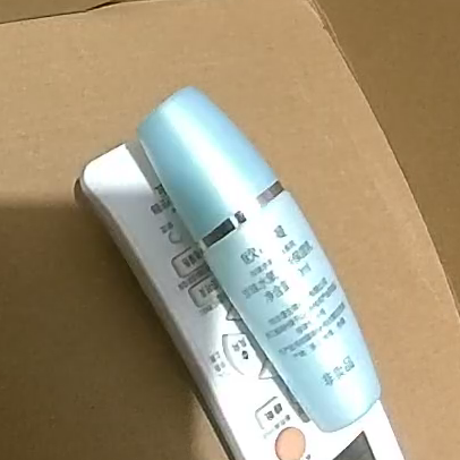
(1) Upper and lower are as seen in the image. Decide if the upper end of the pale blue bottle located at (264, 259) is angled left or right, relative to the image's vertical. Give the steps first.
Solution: Ends: upper (161, 103); lower (350, 424)
Result: Left.
